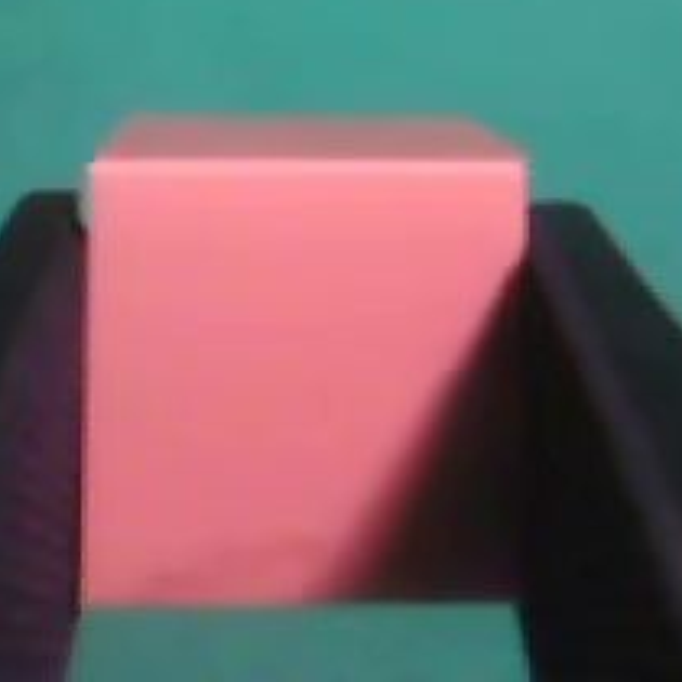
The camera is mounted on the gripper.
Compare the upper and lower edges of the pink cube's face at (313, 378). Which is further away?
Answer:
lower
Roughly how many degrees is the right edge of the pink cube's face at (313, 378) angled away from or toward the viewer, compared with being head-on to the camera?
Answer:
away by 3°
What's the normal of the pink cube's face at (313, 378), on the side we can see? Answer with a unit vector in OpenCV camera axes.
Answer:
x=0.06, y=0.23, z=-0.97
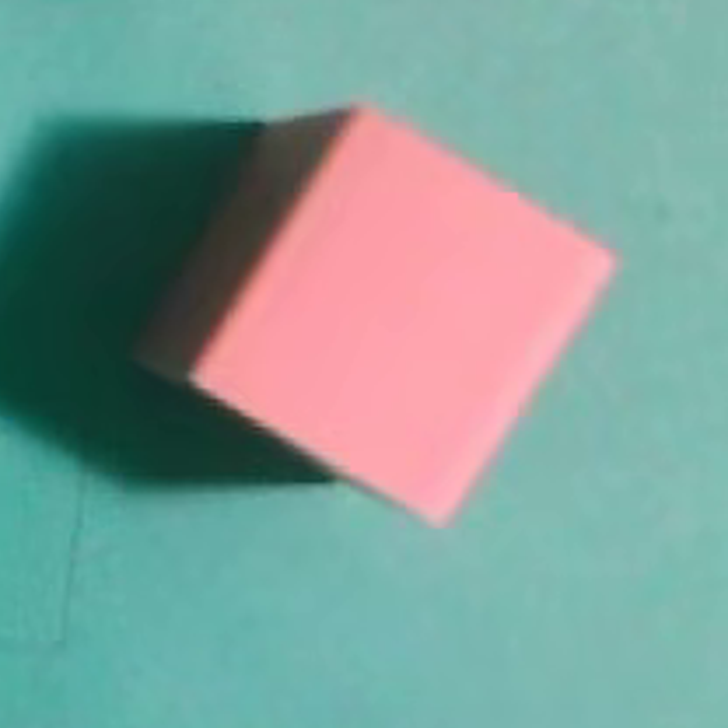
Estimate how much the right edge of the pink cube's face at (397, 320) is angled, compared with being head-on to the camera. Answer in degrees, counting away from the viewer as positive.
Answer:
19
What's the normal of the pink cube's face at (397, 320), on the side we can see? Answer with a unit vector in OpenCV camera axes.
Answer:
x=0.31, y=0.09, z=-0.95
